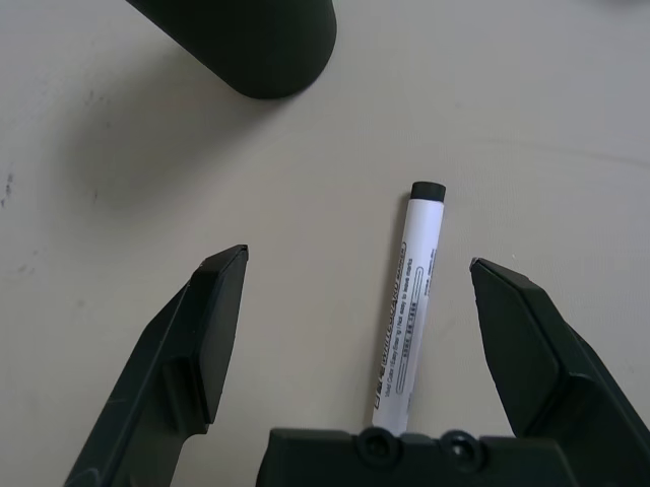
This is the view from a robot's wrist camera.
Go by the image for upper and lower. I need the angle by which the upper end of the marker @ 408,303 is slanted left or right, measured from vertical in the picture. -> right by 10 degrees
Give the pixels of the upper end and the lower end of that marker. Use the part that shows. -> 428,182 and 386,432
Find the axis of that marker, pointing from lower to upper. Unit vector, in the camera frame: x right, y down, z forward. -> (0.17, -0.99, 0.01)
